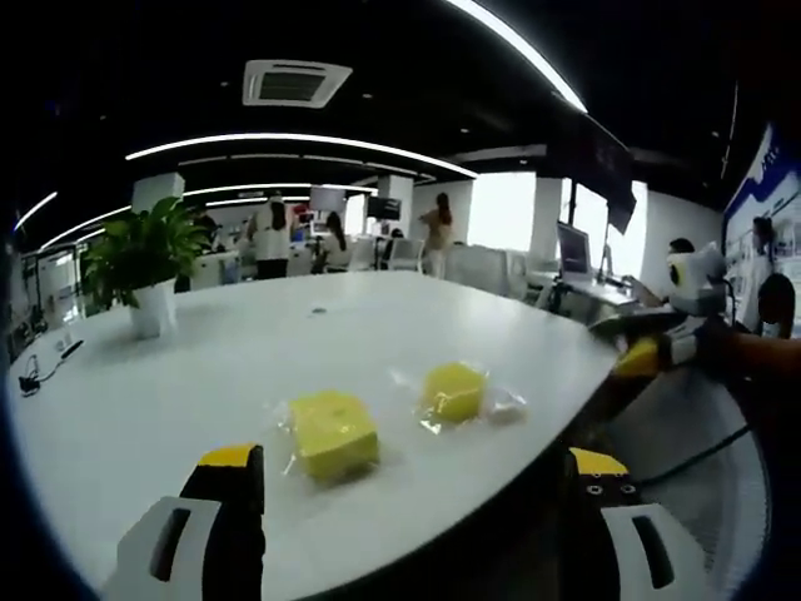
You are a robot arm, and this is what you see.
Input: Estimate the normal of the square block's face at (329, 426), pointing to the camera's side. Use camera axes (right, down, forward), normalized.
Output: x=0.08, y=-0.95, z=-0.31
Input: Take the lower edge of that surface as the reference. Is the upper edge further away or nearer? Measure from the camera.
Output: Further away
